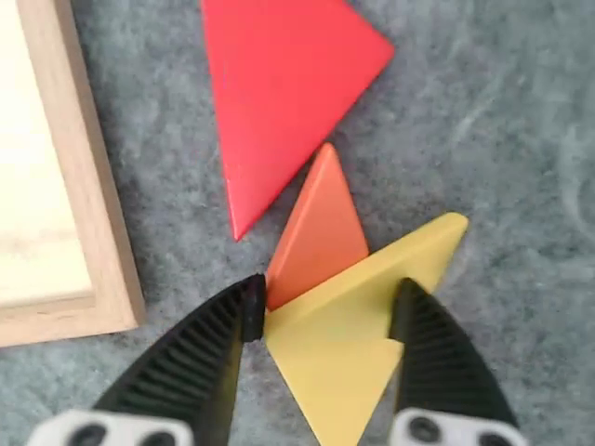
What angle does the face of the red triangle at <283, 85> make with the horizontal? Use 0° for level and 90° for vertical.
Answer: 3 degrees
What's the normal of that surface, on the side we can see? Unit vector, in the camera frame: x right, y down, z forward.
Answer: (0.02, 0.22, -0.98)
